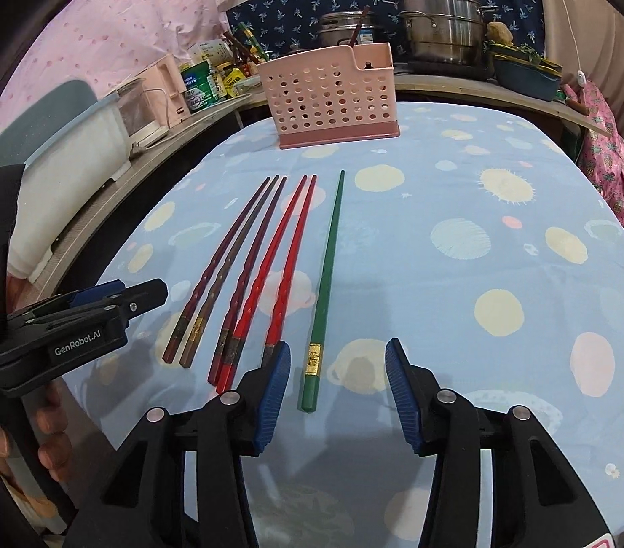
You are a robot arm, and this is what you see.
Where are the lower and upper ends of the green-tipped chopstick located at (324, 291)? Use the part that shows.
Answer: (307, 412) and (343, 170)
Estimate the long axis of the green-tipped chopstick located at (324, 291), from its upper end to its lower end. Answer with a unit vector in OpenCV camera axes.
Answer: (-0.15, 0.76, -0.63)
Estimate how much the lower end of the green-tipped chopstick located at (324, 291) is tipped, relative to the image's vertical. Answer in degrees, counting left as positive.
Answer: 8
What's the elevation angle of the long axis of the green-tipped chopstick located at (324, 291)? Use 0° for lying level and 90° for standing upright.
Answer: 1°
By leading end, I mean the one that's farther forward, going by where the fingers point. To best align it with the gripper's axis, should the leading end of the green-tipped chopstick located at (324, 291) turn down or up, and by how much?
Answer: turn it down by 37°
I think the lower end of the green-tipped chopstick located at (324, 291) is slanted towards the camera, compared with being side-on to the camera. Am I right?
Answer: yes
